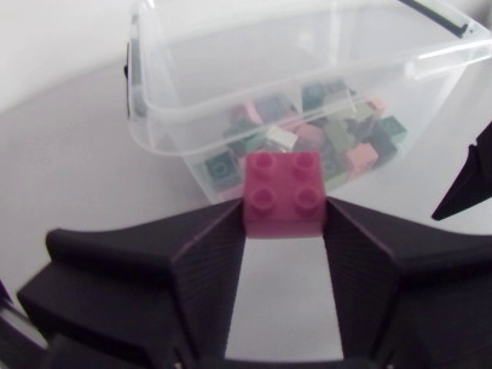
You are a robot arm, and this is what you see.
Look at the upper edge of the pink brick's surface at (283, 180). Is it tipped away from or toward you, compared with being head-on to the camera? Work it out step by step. Normal (right, down, forward): x=-0.12, y=-0.33, z=-0.94
Result: Away.
